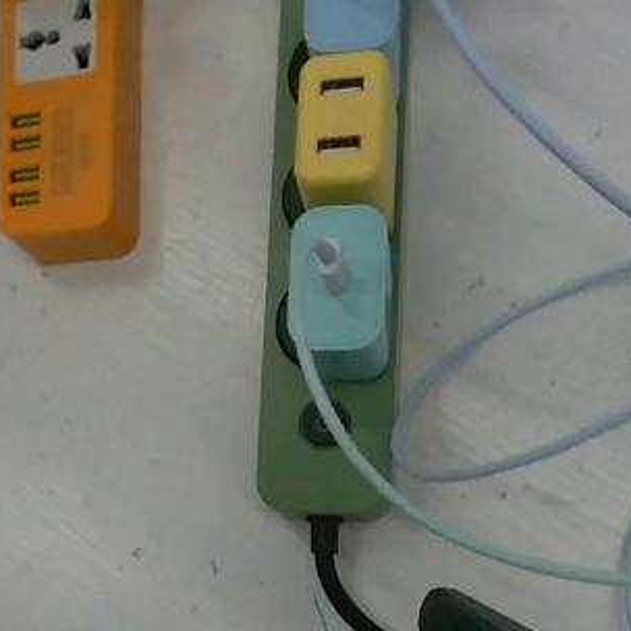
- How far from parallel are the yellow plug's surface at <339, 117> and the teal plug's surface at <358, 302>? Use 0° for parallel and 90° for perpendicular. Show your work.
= Normal (right, down, forward): x=-0.14, y=-0.31, z=-0.94
Other normal: x=-0.15, y=-0.31, z=-0.94
Result: 1 degree
